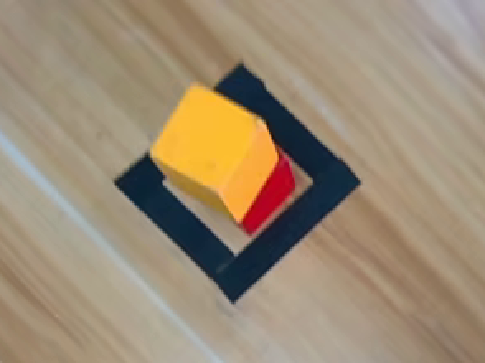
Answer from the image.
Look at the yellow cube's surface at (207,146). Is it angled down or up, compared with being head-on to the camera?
Up

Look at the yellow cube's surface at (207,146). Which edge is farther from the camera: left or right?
The left edge

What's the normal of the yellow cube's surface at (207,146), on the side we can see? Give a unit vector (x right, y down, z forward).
(-0.22, -0.38, -0.90)

